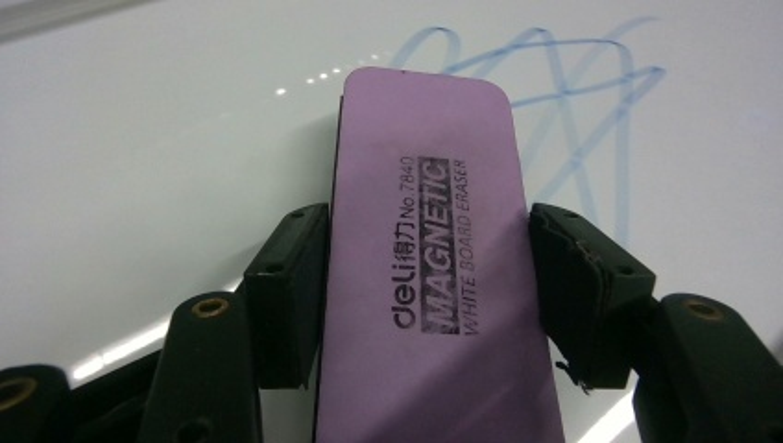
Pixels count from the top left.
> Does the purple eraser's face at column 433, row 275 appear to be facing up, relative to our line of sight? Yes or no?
yes
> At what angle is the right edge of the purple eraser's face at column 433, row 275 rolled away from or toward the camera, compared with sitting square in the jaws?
away by 7 degrees
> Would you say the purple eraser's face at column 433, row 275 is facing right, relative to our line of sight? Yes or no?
yes
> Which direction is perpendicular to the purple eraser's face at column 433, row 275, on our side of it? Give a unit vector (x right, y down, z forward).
(0.13, -0.41, -0.90)
